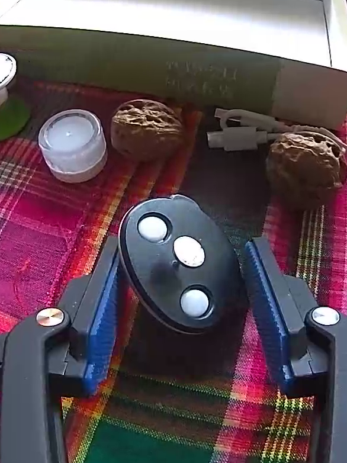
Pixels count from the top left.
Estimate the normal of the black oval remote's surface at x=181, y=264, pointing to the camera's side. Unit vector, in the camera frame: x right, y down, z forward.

x=0.39, y=-0.44, z=-0.81

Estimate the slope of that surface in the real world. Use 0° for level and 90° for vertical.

24 degrees

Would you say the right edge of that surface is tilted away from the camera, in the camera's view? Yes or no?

yes

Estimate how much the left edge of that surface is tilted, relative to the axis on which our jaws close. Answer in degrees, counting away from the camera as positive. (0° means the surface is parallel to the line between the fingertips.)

-24

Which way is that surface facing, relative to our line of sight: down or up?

up

